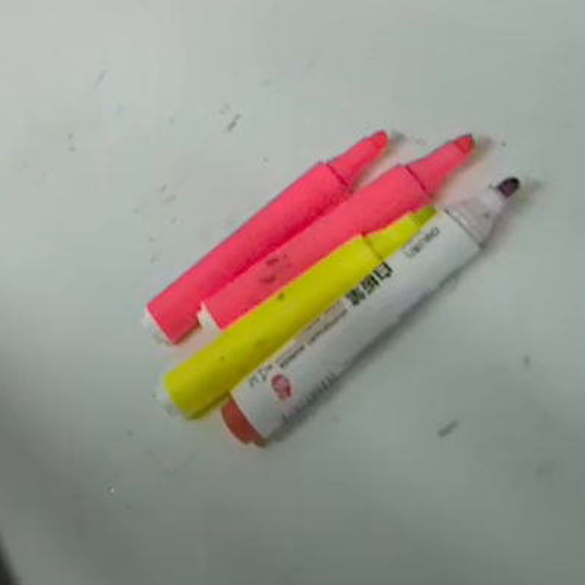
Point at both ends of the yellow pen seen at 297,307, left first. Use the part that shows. 169,406 and 428,205
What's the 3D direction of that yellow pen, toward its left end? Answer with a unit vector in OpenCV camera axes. [-0.79, 0.61, 0.08]
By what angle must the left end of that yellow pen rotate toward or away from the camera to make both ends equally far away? Turn it toward the camera by 5°.
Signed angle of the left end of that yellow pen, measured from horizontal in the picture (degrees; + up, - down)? -38
